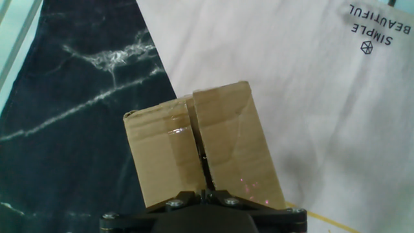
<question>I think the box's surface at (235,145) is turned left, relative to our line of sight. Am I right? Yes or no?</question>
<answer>No</answer>
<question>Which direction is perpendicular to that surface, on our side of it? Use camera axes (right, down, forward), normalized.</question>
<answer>[0.47, -0.15, -0.87]</answer>
